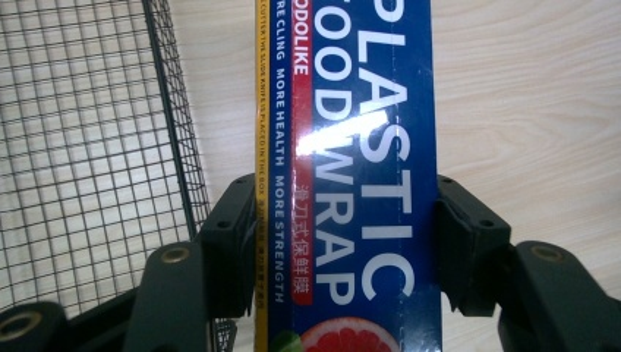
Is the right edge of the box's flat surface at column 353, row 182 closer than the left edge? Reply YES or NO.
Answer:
NO
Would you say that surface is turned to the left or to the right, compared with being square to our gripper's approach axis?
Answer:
Right.
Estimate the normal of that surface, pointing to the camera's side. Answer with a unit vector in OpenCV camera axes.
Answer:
x=0.15, y=-0.15, z=-0.98
